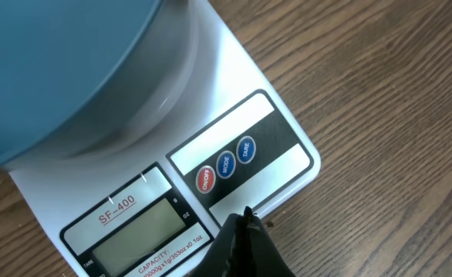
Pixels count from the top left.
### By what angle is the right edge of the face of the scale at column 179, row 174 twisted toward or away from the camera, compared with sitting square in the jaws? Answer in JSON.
{"direction": "away", "degrees": 3}

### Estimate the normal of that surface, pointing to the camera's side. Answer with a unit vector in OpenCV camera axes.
(-0.03, -0.02, -1.00)

